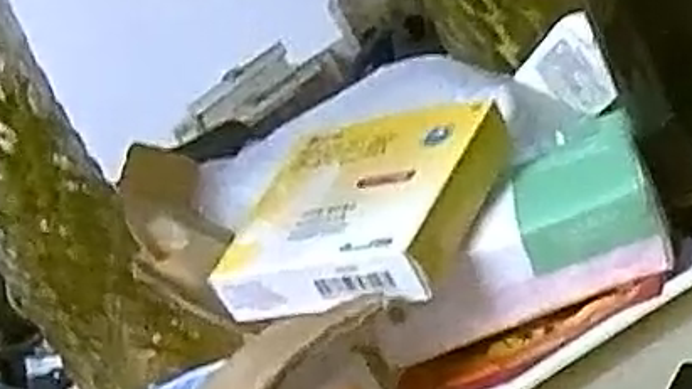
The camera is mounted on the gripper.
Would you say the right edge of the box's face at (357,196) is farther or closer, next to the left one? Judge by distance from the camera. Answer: Closer
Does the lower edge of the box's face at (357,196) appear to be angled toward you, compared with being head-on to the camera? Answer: Yep
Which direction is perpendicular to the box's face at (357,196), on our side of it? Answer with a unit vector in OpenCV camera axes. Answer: [-0.46, -0.74, -0.48]
